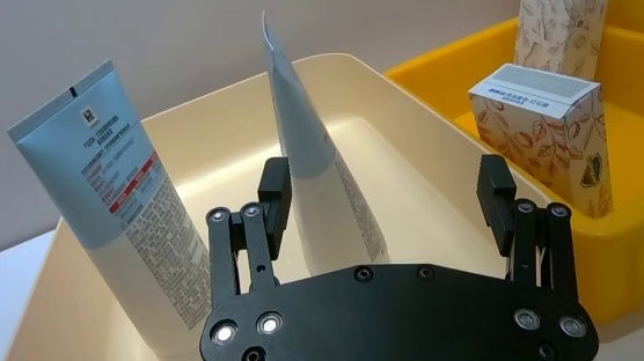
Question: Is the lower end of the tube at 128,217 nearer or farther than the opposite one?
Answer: farther

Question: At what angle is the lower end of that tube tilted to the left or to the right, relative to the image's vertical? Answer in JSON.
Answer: {"direction": "right", "degrees": 28}

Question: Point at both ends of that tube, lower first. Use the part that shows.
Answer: 202,355 and 56,79

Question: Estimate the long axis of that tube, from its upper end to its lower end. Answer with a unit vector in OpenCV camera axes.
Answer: (0.33, 0.84, 0.43)

